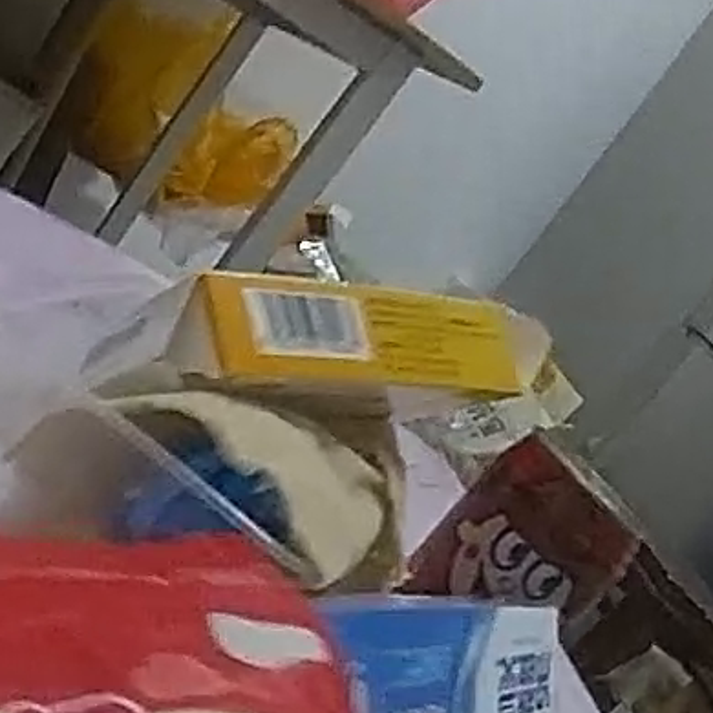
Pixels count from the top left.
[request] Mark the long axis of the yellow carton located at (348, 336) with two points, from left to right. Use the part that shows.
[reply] (166, 325) and (528, 359)
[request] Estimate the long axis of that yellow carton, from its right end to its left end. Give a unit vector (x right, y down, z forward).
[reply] (-0.73, -0.03, -0.68)
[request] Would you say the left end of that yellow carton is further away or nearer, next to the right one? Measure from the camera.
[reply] nearer
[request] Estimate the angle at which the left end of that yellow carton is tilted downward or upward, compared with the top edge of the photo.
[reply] upward by 5 deg
